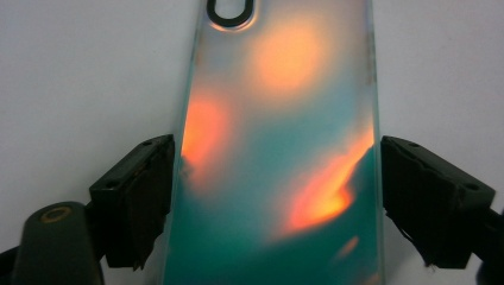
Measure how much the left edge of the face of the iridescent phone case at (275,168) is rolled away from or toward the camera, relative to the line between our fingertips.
1 degree toward the camera.

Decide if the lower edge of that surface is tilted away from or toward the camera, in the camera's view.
Toward the camera.

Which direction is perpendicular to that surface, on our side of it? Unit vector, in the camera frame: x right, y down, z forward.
(0.01, -0.25, -0.97)

